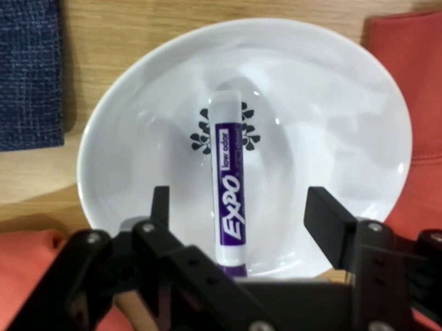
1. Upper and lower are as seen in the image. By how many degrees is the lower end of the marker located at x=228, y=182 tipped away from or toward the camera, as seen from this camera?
away by 4 degrees
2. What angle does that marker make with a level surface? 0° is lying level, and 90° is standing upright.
28 degrees
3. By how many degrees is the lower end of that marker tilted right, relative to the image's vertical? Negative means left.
4
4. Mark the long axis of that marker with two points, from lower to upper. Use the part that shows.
x=234, y=276 and x=222, y=91
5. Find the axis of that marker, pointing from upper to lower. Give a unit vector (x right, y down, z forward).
x=0.06, y=1.00, z=0.01
